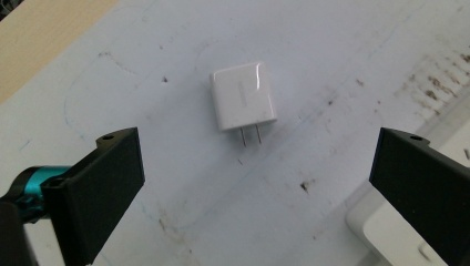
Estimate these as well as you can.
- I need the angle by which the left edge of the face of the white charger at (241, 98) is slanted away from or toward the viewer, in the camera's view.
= 2 degrees away from the viewer
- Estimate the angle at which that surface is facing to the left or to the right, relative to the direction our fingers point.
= 3 degrees to the left
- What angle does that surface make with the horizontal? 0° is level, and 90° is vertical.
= 2 degrees
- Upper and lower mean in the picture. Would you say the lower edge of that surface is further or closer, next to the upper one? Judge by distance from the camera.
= Closer
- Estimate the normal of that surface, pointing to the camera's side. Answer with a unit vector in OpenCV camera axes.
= (-0.06, -0.09, -0.99)
